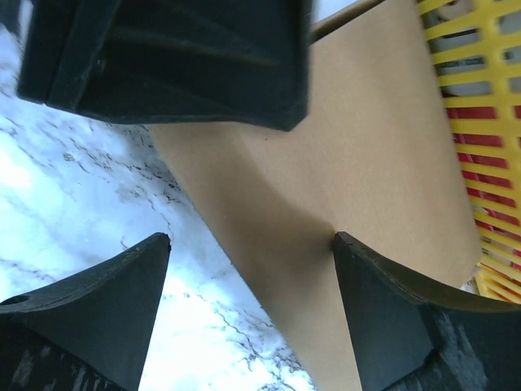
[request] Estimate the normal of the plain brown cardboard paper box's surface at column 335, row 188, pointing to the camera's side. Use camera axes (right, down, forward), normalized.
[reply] x=0.49, y=0.09, z=-0.87
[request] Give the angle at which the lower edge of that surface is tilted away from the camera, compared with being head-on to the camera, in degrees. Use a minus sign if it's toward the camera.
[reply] 6
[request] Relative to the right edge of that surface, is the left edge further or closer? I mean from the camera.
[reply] Closer
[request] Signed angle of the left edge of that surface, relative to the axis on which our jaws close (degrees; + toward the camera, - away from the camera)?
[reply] 30
